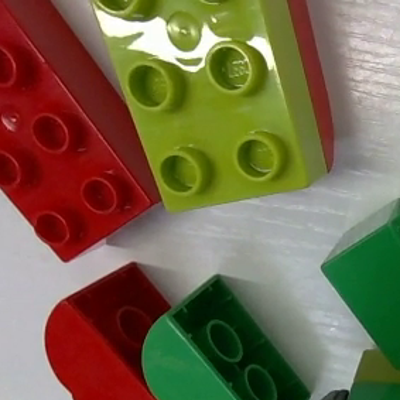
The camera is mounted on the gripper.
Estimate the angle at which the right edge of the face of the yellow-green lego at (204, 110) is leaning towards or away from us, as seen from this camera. Towards by 22°
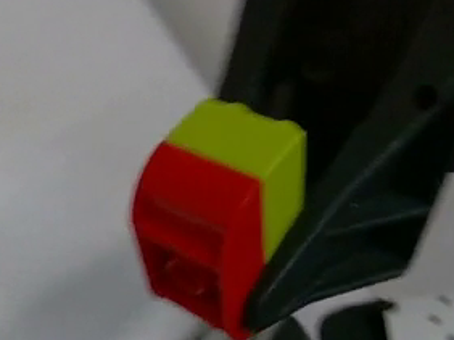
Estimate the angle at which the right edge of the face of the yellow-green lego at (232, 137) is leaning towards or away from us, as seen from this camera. Towards by 4°
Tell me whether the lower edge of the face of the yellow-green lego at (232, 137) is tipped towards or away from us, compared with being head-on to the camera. Towards
